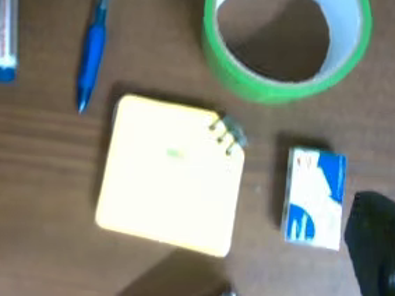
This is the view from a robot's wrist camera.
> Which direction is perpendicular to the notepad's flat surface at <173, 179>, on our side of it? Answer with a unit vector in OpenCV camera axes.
x=0.02, y=0.05, z=-1.00
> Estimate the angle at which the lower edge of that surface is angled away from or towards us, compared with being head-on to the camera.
away by 6 deg
